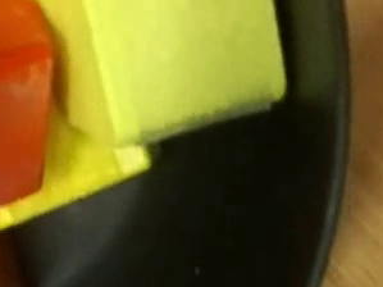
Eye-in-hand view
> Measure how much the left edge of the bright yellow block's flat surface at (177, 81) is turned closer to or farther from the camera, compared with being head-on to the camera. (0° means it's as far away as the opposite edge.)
closer by 8 deg
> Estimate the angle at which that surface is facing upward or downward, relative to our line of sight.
down by 1 deg
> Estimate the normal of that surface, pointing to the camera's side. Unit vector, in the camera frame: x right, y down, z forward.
x=0.15, y=0.08, z=-0.99
